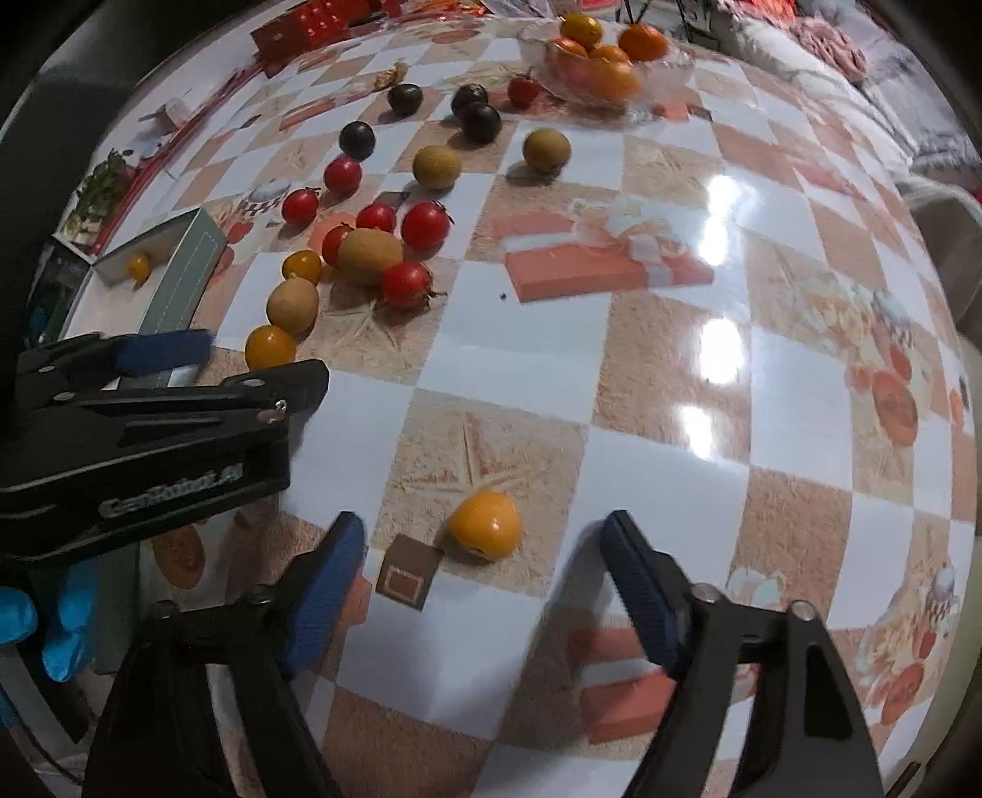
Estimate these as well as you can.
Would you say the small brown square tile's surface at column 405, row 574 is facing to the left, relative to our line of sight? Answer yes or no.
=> yes
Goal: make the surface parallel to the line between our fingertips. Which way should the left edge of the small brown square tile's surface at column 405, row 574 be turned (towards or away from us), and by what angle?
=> turn it towards us by 8 degrees
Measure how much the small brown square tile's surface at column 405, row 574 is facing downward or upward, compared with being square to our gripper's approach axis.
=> up by 30 degrees
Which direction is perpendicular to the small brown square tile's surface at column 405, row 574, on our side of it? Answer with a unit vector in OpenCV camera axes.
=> x=-0.11, y=-0.30, z=-0.95
